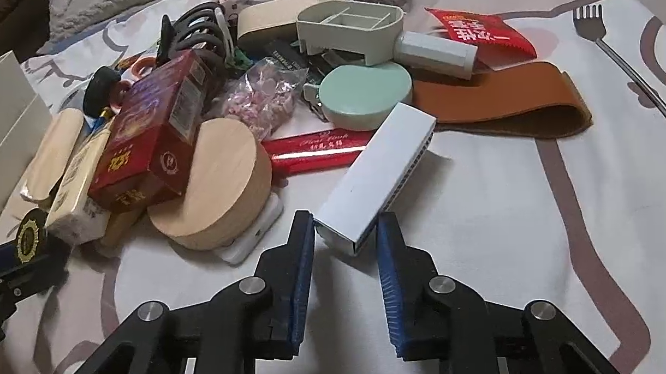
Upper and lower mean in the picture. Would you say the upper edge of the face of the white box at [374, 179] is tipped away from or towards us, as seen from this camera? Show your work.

Normal (right, down, forward): (-0.20, -0.49, -0.85)
Result: Away.

